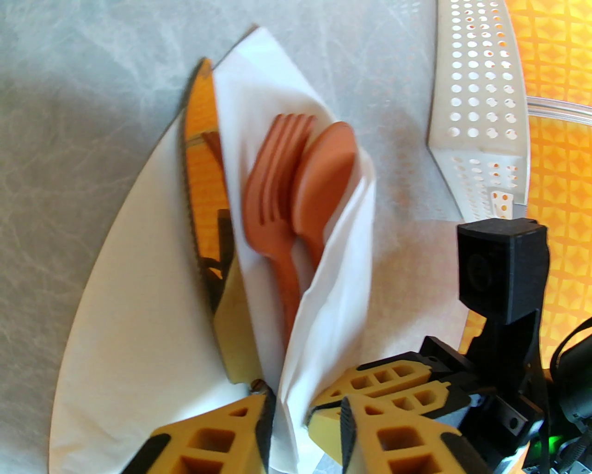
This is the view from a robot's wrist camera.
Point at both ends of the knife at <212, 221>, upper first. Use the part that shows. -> <198, 59> and <245, 384>
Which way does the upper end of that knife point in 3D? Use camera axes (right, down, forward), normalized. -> x=-0.08, y=-0.96, z=-0.28
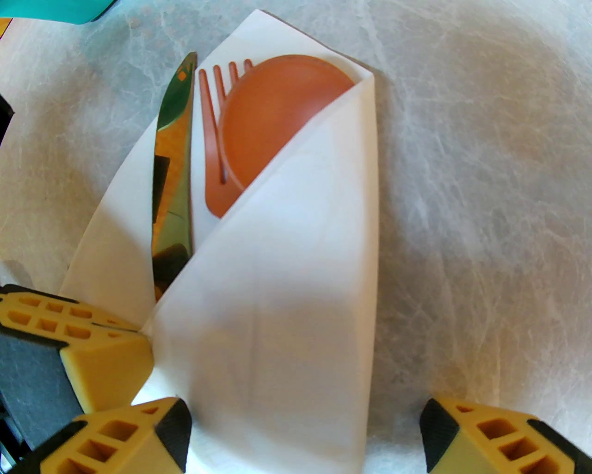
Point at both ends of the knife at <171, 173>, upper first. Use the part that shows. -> <186, 51> and <171, 299>
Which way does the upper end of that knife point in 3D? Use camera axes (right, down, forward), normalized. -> x=-0.01, y=-1.00, z=0.01
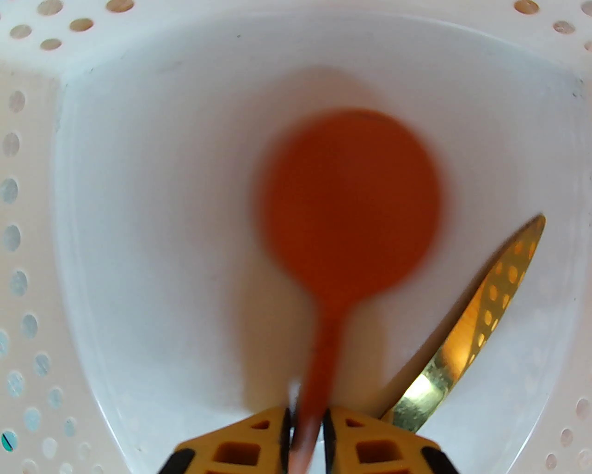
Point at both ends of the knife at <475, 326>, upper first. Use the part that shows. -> <535, 210> and <394, 430>
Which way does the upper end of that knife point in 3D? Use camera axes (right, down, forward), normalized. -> x=0.44, y=-0.88, z=-0.18
